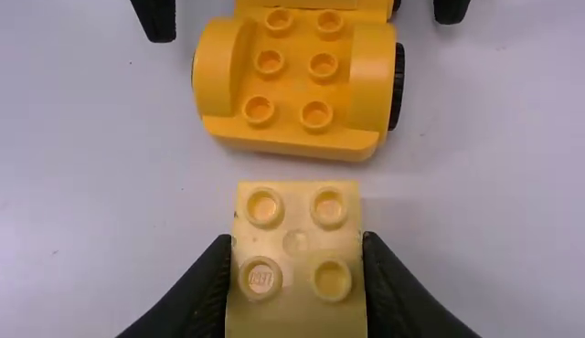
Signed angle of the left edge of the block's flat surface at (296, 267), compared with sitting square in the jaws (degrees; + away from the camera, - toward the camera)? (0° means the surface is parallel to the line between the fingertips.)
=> 4
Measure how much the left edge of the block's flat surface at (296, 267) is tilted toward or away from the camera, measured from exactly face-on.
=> 4 degrees away.
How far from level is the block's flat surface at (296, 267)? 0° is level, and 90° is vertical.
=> 3 degrees.
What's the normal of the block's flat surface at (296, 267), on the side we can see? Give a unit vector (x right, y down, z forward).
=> (-0.09, -0.27, -0.96)
